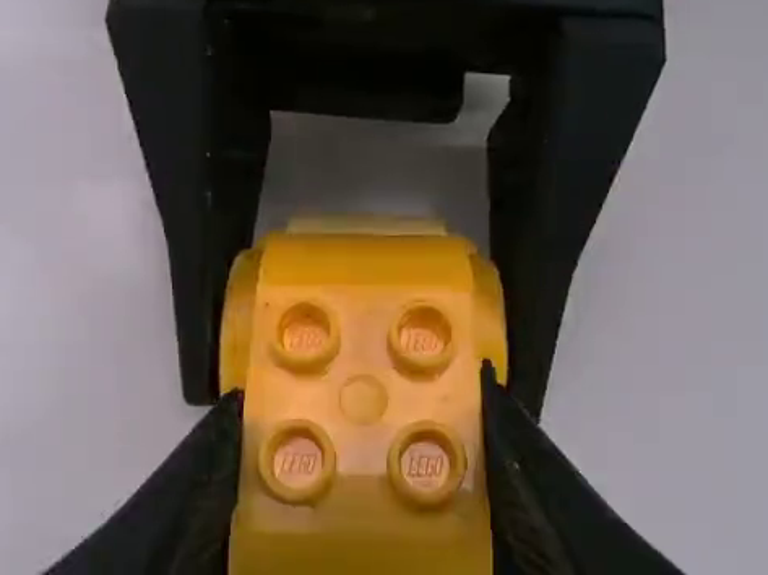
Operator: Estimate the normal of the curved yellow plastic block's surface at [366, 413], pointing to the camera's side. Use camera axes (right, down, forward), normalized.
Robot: x=0.01, y=-0.32, z=-0.95
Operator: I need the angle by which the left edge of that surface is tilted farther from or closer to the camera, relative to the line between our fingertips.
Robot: 1 degree farther
